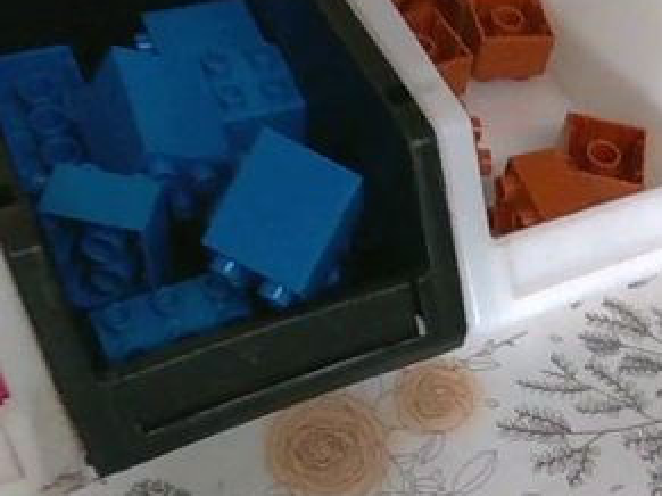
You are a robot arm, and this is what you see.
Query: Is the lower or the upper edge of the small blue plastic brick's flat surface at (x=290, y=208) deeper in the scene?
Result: upper
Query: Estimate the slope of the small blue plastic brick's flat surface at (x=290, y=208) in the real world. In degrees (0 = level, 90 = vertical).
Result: 23°
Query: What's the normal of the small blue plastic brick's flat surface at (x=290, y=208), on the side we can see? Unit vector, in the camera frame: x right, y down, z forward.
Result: (-0.06, -0.27, -0.96)
